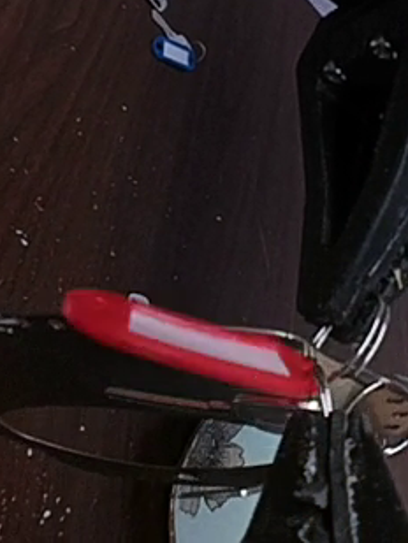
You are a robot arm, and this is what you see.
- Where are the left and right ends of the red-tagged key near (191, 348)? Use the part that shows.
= (62, 308) and (322, 380)
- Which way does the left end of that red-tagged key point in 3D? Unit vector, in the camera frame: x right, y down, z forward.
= (-0.94, -0.29, -0.18)
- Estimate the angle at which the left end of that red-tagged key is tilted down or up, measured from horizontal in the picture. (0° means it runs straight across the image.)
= 16 degrees up
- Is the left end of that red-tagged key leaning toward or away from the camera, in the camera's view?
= toward
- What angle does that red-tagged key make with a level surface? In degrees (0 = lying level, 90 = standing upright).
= 31 degrees
